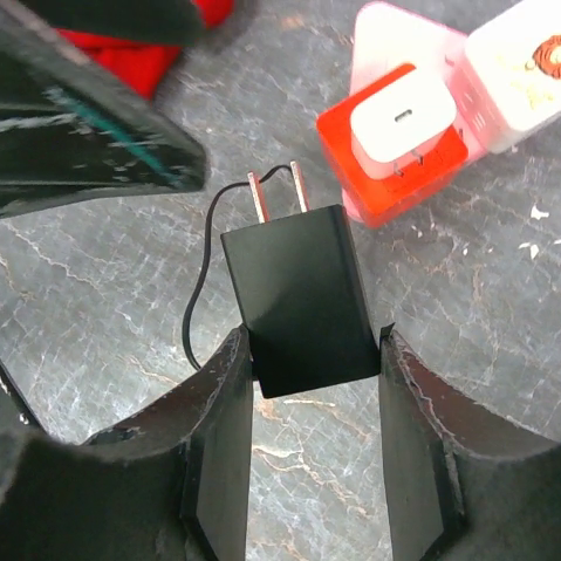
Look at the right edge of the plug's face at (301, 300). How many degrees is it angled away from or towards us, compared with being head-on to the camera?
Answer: 7° towards us
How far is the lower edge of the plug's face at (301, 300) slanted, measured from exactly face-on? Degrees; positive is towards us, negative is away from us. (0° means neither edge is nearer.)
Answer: -5
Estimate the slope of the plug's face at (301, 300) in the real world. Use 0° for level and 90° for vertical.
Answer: 15°
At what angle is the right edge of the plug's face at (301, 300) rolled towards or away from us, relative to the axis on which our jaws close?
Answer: 4° towards us
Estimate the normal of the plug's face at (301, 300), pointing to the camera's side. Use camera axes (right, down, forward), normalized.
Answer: [-0.17, 0.04, -0.99]
